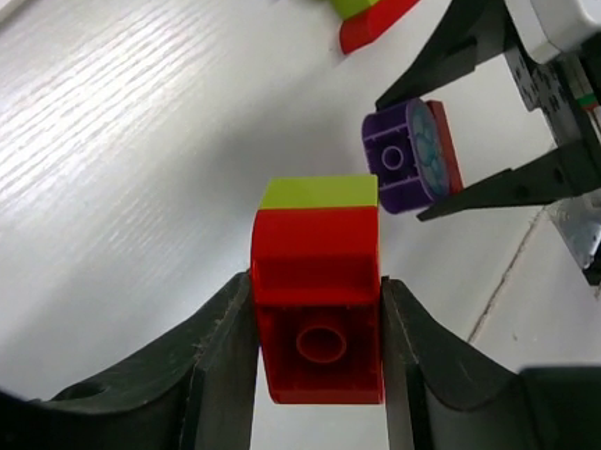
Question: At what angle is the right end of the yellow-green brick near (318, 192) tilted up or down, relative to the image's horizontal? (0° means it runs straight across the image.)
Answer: 2 degrees up

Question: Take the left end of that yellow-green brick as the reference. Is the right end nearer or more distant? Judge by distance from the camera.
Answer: Nearer

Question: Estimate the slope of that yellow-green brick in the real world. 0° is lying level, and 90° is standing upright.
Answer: 46 degrees

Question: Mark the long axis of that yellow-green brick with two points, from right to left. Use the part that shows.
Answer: (377, 190) and (259, 195)

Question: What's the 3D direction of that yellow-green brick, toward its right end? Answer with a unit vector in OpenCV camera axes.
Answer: (0.97, -0.03, -0.22)

